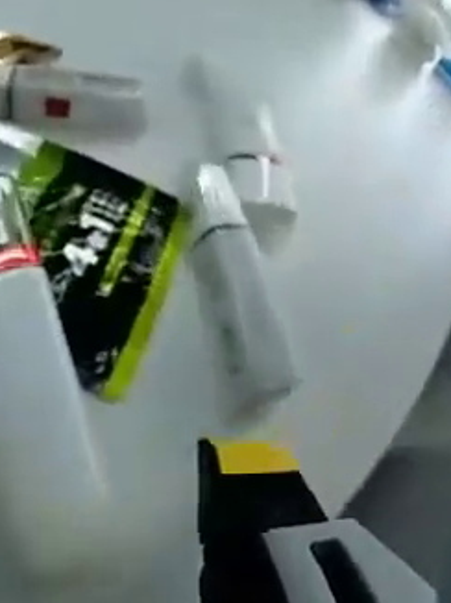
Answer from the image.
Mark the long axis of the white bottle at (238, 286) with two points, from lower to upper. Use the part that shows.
(269, 407) and (193, 168)
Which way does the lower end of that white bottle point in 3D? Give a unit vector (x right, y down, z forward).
[0.29, 0.92, -0.27]
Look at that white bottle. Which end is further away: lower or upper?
Upper
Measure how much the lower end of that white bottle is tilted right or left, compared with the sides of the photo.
18° right
